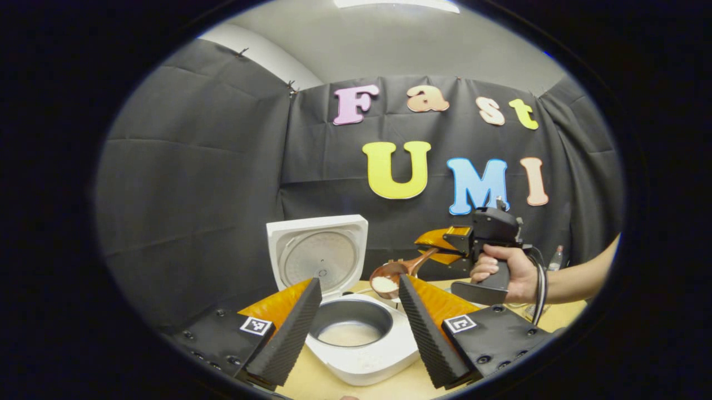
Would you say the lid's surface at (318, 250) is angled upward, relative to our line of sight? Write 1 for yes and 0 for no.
0
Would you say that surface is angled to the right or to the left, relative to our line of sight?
To the right
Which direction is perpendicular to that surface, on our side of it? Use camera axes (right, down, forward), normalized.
(0.60, 0.25, -0.76)
